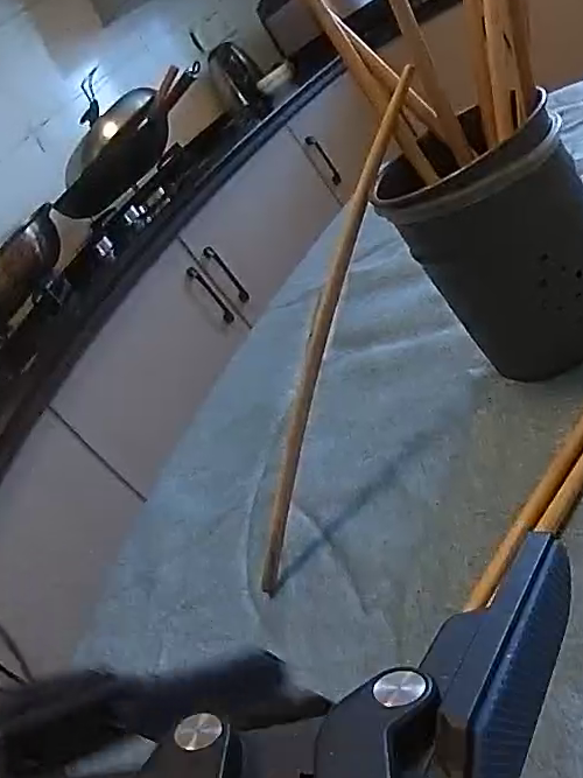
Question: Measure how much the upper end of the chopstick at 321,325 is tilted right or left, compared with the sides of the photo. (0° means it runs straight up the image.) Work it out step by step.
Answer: Ends: upper 413,62; lower 268,597
Result: 15° right

